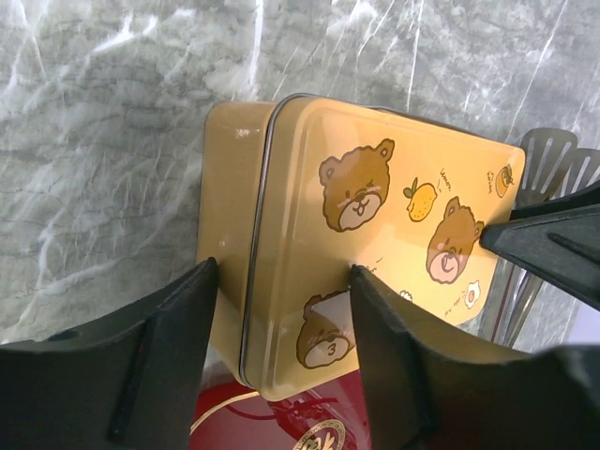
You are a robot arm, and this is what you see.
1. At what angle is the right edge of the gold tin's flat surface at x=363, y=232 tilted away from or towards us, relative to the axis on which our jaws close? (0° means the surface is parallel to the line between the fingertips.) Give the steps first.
Normal (right, down, forward): [0.61, 0.24, -0.76]
Line between the fingertips: [1.00, 0.01, 0.00]
Result: away by 38 degrees
